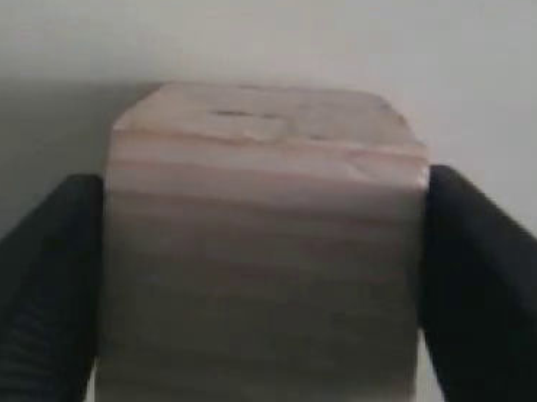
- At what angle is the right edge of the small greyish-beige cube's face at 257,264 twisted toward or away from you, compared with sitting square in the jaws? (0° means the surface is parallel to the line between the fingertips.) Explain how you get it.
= Normal (right, down, forward): x=-0.04, y=0.24, z=-0.97
Line between the fingertips: x=1.00, y=0.01, z=0.05
Result: Toward me by 5°
